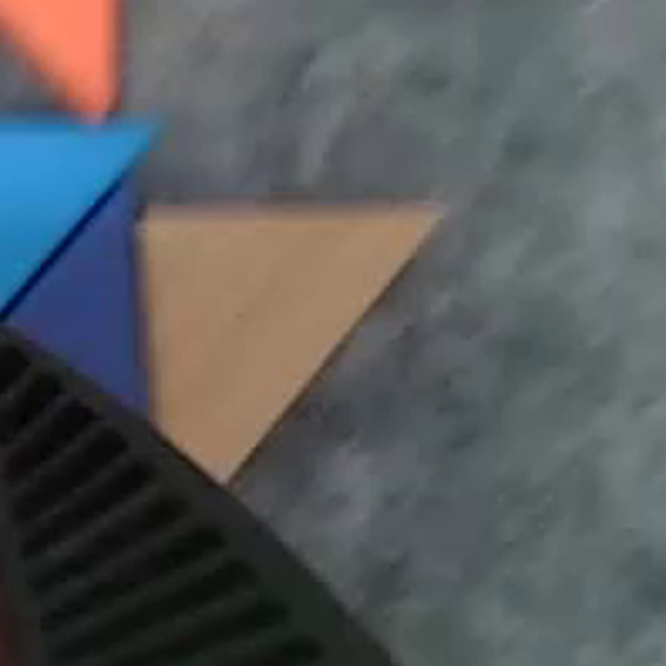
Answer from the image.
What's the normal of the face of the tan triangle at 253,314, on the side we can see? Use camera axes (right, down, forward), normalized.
[0.44, 0.04, -0.90]
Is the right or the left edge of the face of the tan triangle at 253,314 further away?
Right.
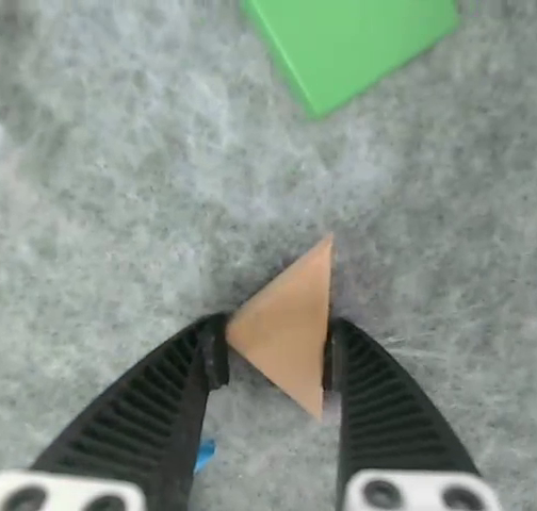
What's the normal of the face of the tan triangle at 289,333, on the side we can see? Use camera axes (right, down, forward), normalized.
[0.02, 0.30, -0.95]
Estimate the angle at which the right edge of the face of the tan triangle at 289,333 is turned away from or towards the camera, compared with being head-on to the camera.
Away by 4 deg.
